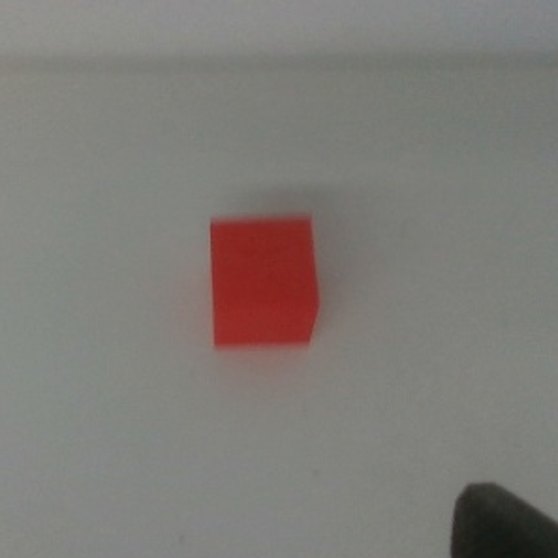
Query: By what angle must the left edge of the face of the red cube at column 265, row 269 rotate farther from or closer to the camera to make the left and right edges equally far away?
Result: turn it 2° farther from the camera
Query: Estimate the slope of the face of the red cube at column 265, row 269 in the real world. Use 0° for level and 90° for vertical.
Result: 1°
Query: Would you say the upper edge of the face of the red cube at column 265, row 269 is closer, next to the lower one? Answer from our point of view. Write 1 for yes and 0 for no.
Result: 0
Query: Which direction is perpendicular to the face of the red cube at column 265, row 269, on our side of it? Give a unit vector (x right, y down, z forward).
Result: x=0.05, y=-0.50, z=-0.86
